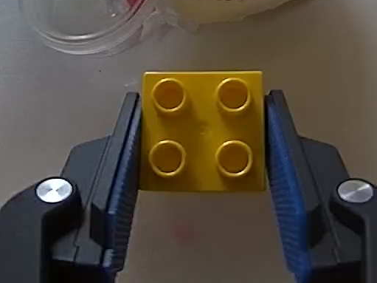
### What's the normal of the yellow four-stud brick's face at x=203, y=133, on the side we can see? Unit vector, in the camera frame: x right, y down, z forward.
[-0.09, -0.13, -0.99]

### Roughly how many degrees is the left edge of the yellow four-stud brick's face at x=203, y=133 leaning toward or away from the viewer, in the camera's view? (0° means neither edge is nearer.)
3 degrees away

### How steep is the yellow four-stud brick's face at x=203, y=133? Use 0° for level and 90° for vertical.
4 degrees

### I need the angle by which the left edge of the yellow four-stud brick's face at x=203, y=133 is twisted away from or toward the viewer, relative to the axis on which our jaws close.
4 degrees away

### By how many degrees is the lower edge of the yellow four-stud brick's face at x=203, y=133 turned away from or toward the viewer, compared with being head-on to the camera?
8 degrees toward

